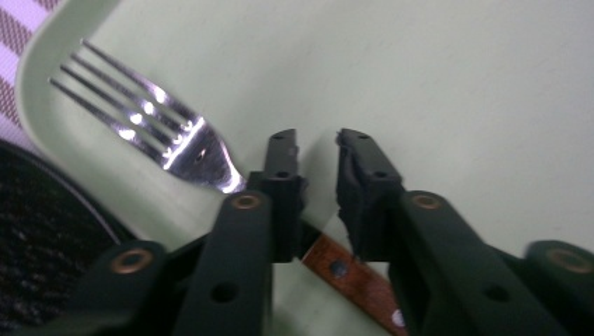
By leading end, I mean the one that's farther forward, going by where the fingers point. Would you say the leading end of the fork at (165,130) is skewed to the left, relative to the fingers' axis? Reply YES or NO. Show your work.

Ends: left (69,51); right (241,192)
Axis, right to left (right, down, forward): [-0.78, -0.62, 0.06]
Fingers: [0.00, -0.32, 0.95]
Result: YES

